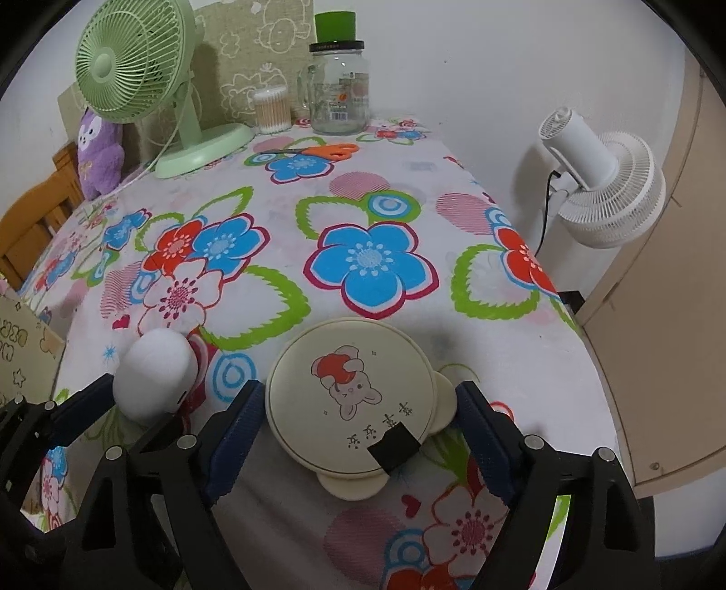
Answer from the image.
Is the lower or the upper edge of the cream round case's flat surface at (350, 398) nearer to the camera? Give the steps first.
Normal (right, down, forward): x=-0.02, y=-0.64, z=-0.77
Result: the lower edge
